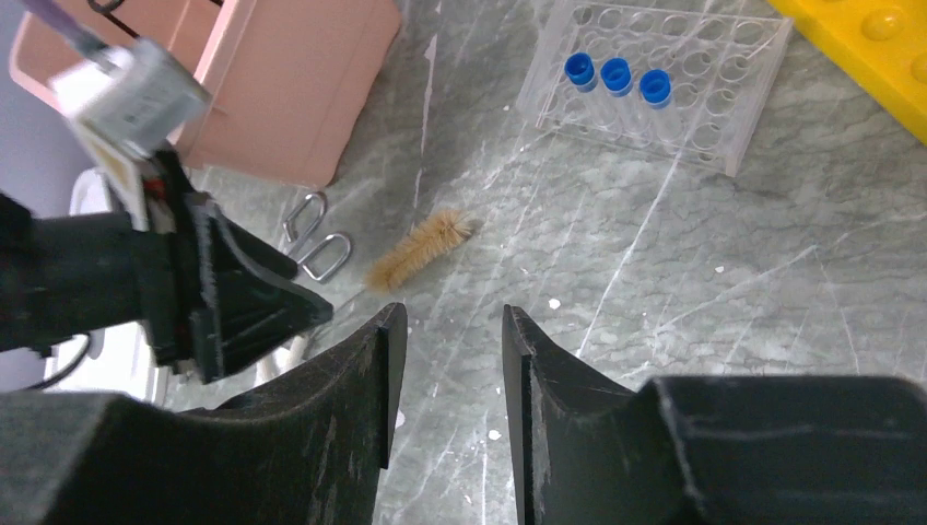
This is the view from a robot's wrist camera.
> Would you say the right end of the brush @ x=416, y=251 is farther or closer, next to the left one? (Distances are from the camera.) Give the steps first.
Ends: right x=464, y=214; left x=368, y=288
Axis, left to right (right, down, forward): x=0.76, y=-0.56, z=-0.33
Result: Closer.
